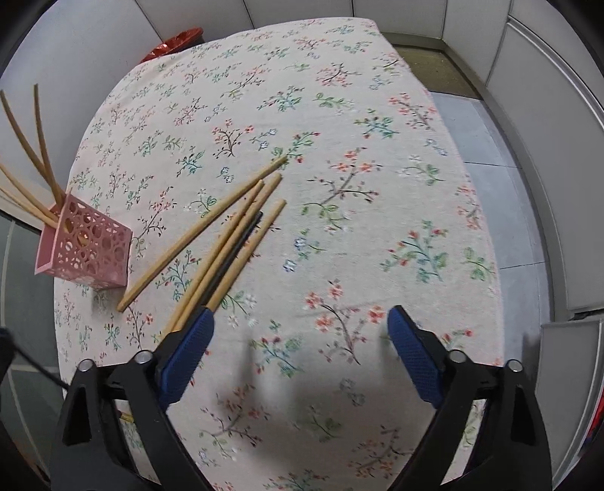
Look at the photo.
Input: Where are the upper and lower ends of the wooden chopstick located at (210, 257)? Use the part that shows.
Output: (263, 181) and (164, 337)
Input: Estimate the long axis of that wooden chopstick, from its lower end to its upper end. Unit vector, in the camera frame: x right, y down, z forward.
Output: x=0.54, y=-0.83, z=0.17
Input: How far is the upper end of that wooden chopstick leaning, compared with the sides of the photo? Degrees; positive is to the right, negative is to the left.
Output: 33
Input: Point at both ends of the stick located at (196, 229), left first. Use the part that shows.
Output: (118, 311) and (286, 156)
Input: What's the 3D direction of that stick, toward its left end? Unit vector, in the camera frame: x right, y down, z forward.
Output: x=-0.78, y=0.63, z=-0.04
